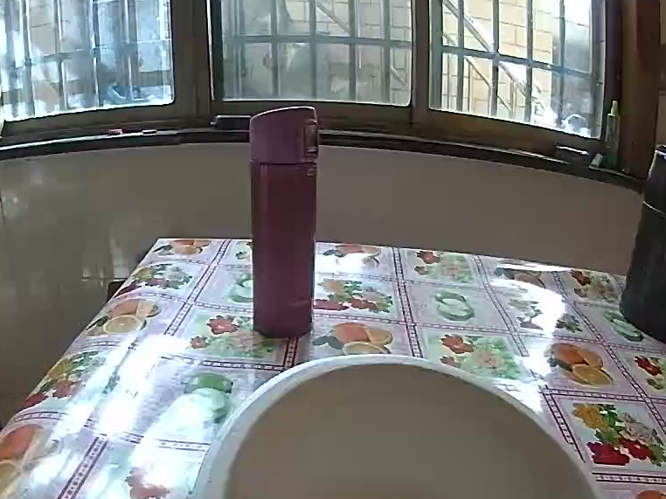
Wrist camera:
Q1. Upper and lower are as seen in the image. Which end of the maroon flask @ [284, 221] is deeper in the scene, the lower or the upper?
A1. lower

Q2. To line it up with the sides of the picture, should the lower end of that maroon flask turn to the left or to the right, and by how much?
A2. 0°

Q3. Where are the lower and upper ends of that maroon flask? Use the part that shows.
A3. [282, 337] and [283, 105]

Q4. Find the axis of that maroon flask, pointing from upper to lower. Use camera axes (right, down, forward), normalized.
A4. x=-0.06, y=0.94, z=0.33

